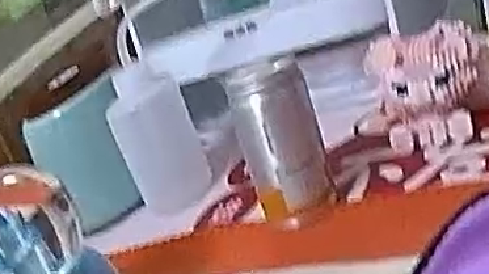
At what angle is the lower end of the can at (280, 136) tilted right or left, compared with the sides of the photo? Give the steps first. Ends: lower (304, 213); upper (258, 59)
Result: 17° right.
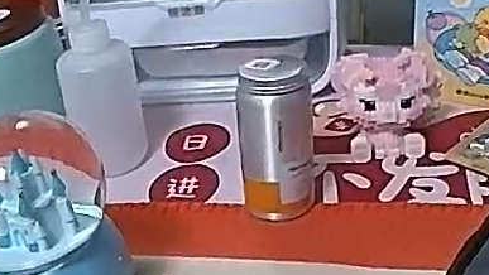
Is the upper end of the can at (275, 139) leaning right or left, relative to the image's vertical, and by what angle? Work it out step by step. Ends: upper (271, 56); lower (280, 221)
Result: 3° left.
